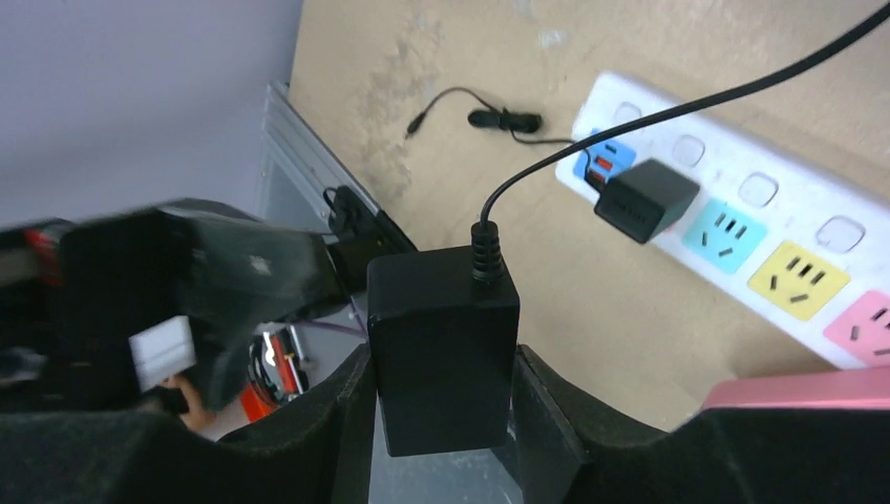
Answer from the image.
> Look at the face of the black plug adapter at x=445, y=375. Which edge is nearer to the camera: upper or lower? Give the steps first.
Normal (right, down, forward): (0.06, 0.55, -0.83)
Result: the upper edge
